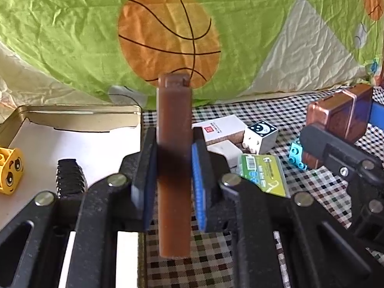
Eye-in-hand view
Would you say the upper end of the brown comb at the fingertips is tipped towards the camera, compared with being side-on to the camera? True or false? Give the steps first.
Ends: upper (176, 73); lower (172, 258)
Axis, lower to upper (right, down, forward): [0.02, -0.98, -0.20]
Result: true
